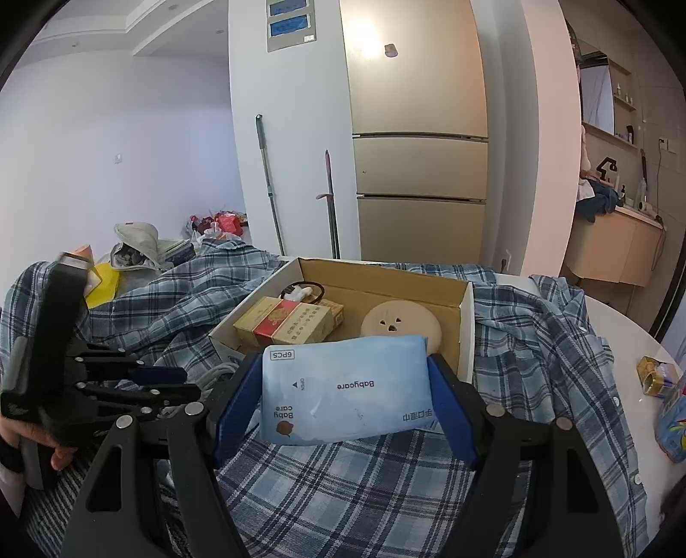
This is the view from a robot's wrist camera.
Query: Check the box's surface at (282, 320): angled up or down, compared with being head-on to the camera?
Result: up
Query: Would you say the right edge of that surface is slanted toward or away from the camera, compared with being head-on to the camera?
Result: toward the camera
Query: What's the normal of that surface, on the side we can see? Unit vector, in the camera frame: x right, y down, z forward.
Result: (-0.14, -0.84, -0.52)
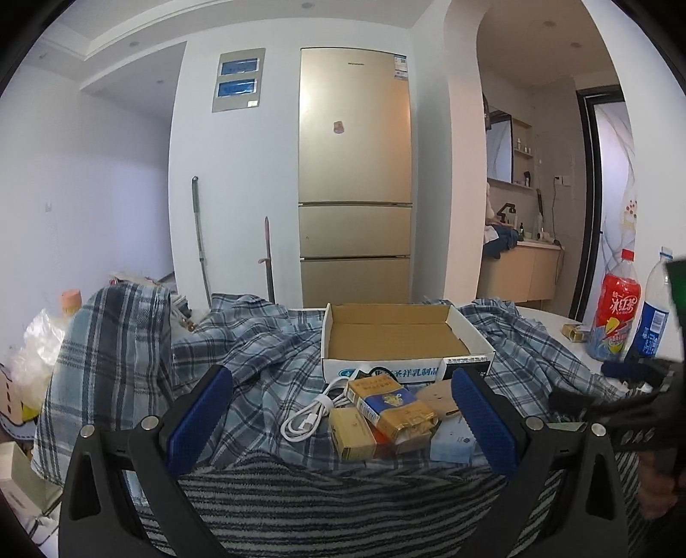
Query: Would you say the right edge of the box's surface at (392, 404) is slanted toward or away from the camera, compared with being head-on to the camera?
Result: away from the camera
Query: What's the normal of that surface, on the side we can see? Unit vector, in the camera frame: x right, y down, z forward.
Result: (0.17, -0.97, -0.16)
